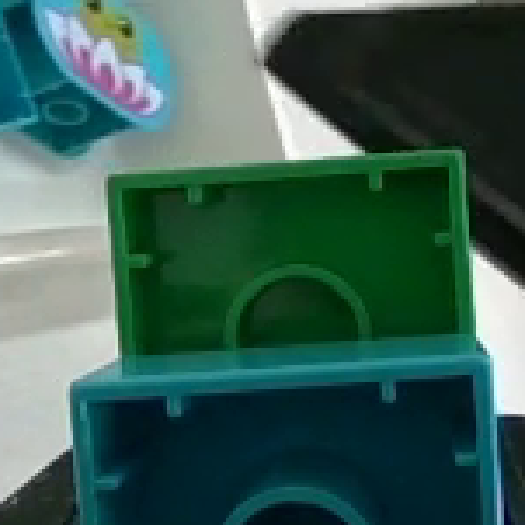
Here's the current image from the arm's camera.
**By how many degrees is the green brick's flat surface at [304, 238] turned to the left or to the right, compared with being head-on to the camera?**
1 degree left

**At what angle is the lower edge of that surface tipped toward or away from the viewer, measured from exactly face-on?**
3 degrees toward

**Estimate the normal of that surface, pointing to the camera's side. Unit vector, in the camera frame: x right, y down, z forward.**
x=-0.04, y=-0.03, z=-1.00

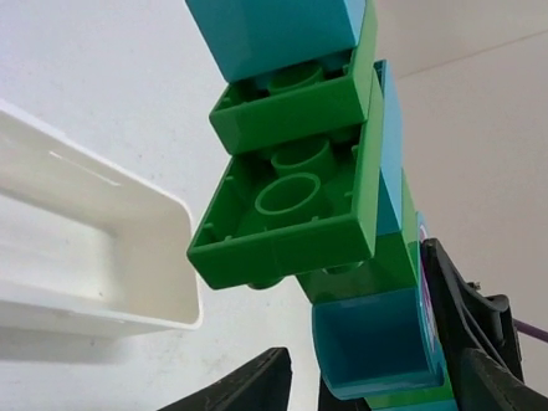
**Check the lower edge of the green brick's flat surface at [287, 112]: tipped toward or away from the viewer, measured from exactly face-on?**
away

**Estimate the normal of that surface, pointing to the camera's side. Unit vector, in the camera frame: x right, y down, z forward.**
x=-0.26, y=0.50, z=-0.82

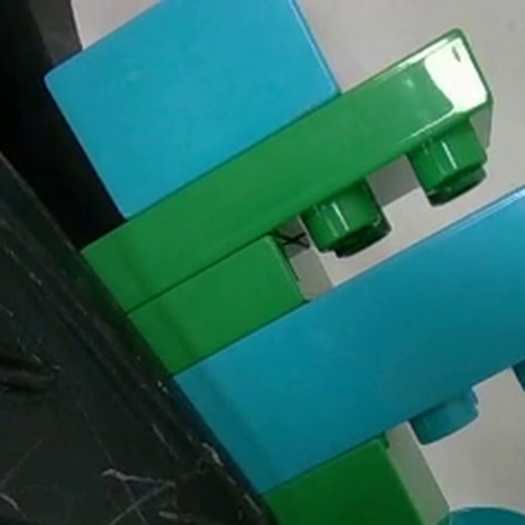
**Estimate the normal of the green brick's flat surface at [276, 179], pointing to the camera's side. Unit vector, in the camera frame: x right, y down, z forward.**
x=-0.27, y=0.03, z=-0.96

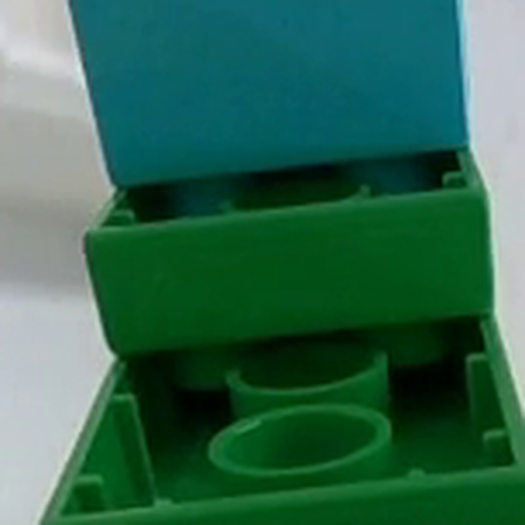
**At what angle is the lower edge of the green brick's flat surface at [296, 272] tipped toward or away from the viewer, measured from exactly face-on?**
13 degrees away

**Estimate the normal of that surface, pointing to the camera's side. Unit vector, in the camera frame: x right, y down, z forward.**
x=-0.10, y=0.21, z=-0.97

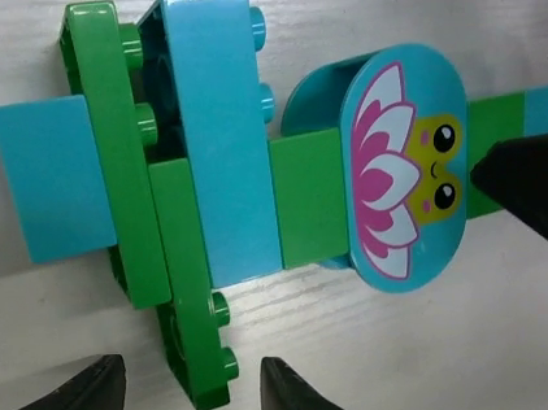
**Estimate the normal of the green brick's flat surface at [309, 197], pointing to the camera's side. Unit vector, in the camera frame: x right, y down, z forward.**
x=0.39, y=0.09, z=-0.91

